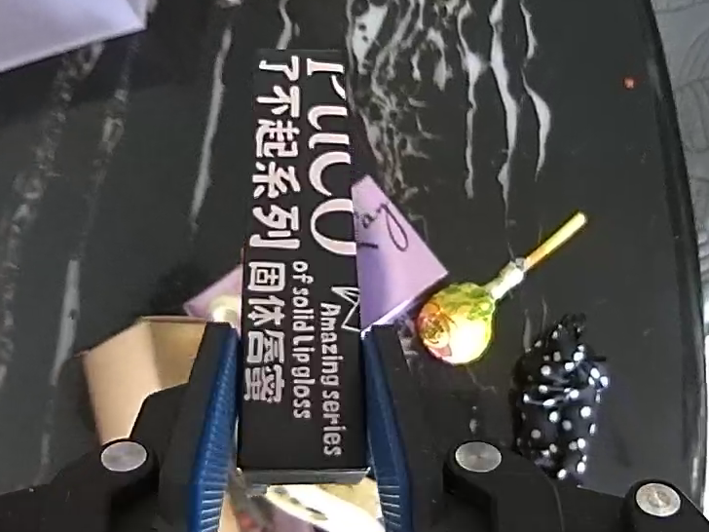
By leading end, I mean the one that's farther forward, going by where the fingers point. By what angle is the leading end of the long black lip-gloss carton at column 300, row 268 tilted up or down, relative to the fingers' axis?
40° up
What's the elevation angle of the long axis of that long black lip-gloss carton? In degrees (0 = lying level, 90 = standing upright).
12°
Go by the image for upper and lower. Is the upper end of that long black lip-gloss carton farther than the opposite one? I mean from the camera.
yes
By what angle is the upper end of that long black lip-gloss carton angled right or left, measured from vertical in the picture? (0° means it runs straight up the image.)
0°
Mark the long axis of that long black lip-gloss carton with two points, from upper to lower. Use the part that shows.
column 299, row 50 and column 300, row 485
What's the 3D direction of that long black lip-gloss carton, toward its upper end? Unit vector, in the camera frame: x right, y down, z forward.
x=-0.05, y=-0.89, z=0.46
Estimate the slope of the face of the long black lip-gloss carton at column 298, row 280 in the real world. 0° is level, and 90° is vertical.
16°
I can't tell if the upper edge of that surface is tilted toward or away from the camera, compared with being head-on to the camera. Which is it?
away from the camera
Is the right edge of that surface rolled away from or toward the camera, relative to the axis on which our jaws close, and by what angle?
1° toward the camera
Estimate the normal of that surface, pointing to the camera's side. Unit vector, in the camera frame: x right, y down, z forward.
x=0.05, y=-0.46, z=-0.89
